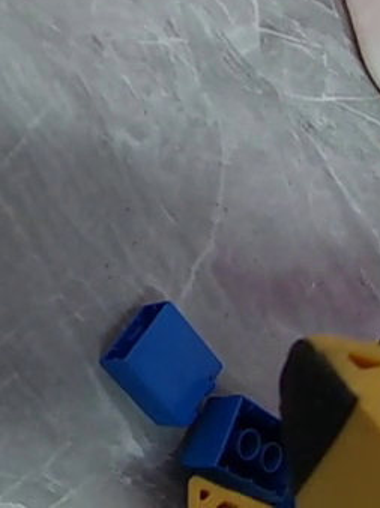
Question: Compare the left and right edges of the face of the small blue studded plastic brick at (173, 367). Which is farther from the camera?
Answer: The right edge

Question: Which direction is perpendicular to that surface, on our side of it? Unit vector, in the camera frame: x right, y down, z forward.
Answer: [0.67, -0.19, -0.72]

